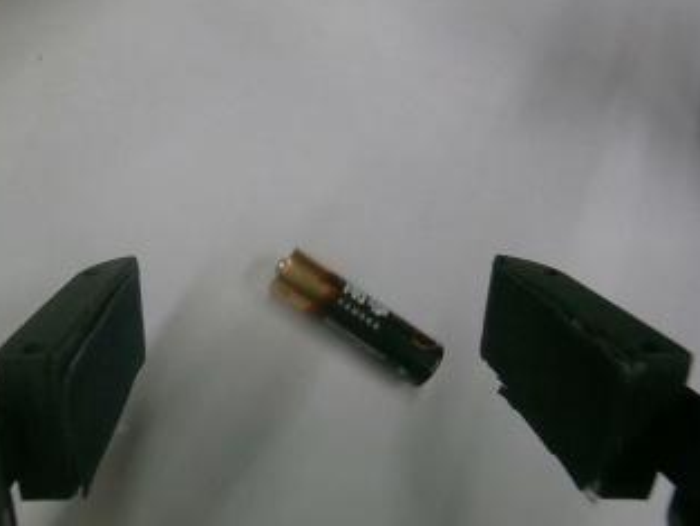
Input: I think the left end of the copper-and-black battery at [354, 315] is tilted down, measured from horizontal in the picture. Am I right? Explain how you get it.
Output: Ends: left [278, 265]; right [436, 369]
Result: No.
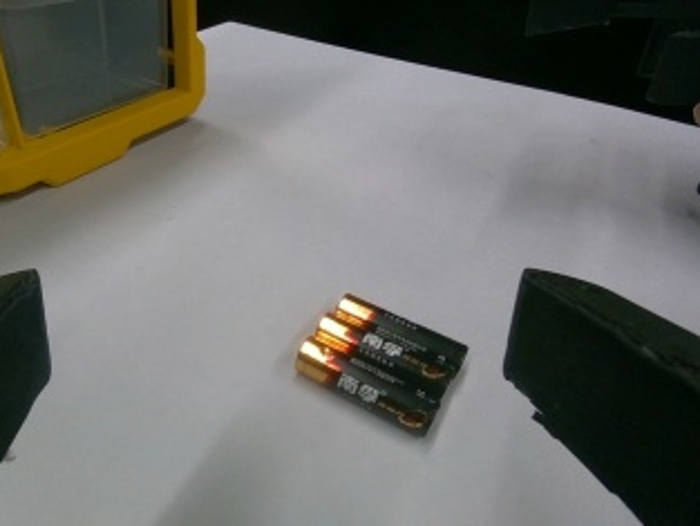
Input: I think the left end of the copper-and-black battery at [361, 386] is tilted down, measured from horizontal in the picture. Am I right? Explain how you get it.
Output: Ends: left [298, 352]; right [430, 423]
Result: No.
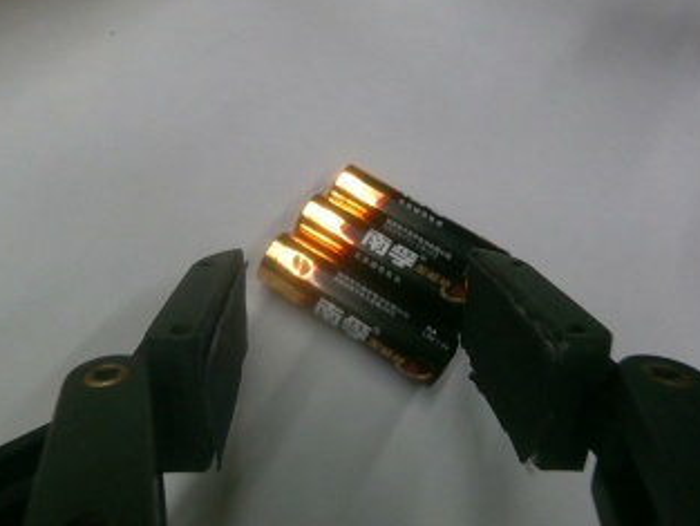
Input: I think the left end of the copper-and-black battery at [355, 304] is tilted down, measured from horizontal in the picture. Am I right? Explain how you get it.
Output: Ends: left [268, 248]; right [447, 364]
Result: No.
